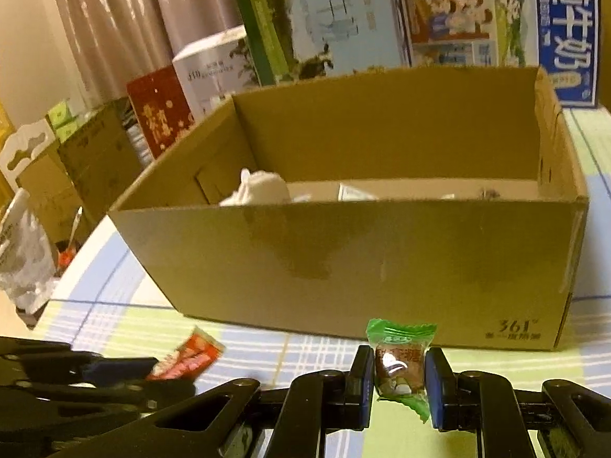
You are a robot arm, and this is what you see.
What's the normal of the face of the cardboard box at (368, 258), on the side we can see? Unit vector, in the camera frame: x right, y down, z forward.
x=-0.35, y=0.66, z=-0.66
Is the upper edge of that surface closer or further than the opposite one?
Closer
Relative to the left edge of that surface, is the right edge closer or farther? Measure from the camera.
Closer
